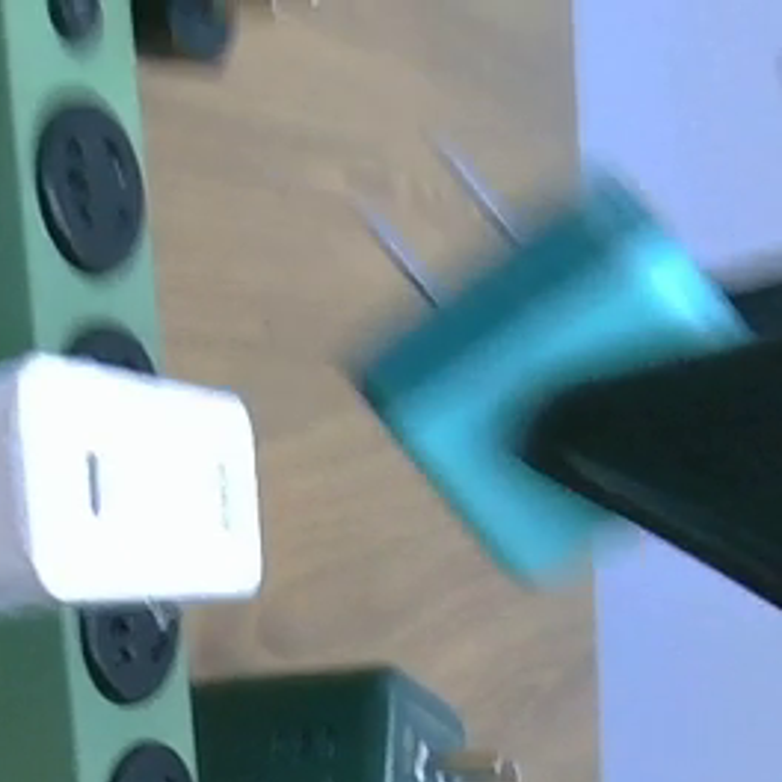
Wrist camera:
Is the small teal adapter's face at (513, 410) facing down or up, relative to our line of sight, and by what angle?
down by 17°

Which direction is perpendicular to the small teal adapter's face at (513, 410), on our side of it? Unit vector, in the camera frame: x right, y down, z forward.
[-0.11, 0.28, -0.95]

